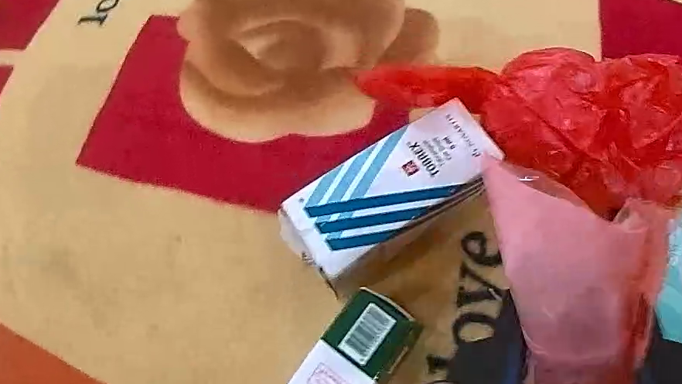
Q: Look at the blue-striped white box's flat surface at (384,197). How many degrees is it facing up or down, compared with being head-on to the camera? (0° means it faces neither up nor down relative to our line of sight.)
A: up by 21°
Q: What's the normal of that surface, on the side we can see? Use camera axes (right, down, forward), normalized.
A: x=0.00, y=-0.36, z=-0.93
